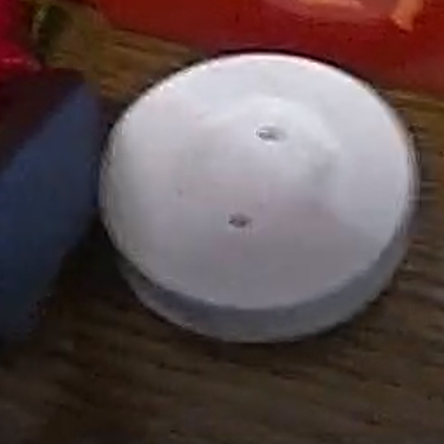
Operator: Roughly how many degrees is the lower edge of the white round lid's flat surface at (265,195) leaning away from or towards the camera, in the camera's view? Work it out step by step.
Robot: Normal (right, down, forward): x=-0.08, y=-0.48, z=-0.87
Result: towards the camera by 30 degrees
